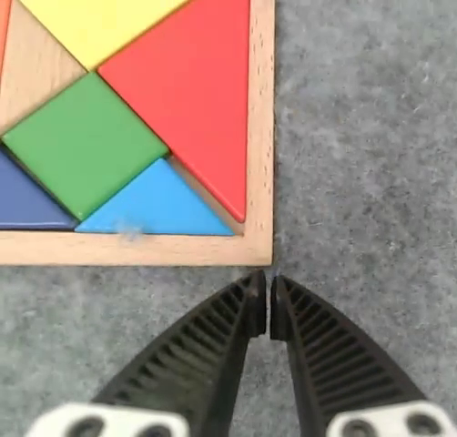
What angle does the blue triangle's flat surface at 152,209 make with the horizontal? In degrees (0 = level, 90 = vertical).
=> 1°
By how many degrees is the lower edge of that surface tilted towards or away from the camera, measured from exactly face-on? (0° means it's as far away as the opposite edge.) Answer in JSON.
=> {"direction": "towards", "degrees": 9}
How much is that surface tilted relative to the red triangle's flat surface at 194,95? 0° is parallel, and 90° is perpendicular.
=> 1°
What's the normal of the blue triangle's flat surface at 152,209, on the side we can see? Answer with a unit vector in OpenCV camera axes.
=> x=0.03, y=-0.13, z=-0.99
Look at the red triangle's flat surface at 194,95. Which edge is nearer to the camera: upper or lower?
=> lower
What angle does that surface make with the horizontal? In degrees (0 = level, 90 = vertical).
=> 1°
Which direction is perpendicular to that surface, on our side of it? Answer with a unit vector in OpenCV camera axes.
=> x=0.03, y=-0.12, z=-0.99
